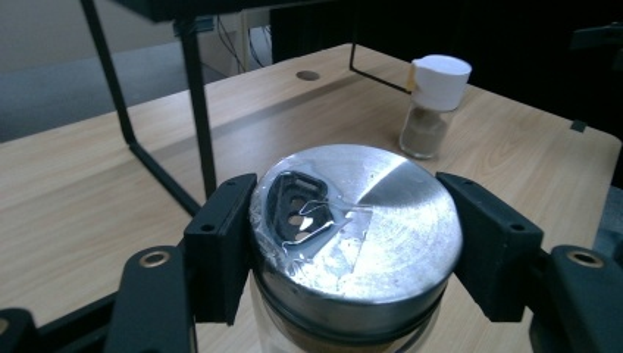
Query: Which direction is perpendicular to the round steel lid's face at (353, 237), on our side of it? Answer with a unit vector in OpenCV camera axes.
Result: [0.00, -0.71, -0.70]
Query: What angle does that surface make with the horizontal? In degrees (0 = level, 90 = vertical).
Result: 6°
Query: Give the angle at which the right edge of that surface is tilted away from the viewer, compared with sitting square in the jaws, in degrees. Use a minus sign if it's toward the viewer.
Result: 0
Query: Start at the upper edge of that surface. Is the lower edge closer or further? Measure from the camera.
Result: closer
